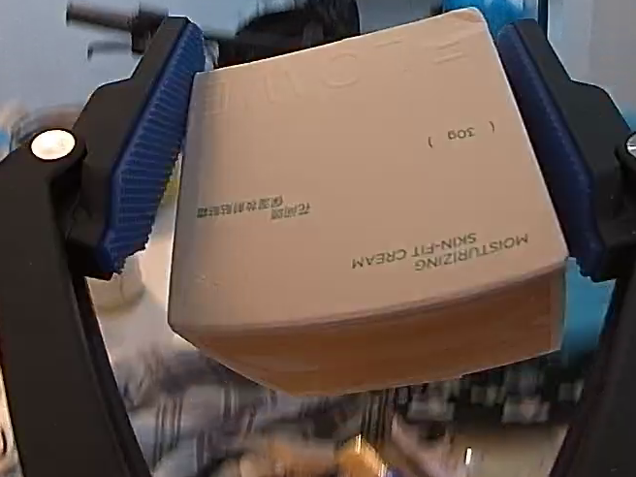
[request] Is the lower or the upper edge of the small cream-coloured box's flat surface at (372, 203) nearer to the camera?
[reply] Lower.
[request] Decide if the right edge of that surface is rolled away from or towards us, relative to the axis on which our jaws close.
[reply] Towards.
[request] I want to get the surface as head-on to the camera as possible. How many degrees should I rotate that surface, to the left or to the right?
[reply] Turn it 14 deg right.
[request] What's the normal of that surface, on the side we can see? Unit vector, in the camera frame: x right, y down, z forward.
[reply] [-0.27, -0.45, -0.85]
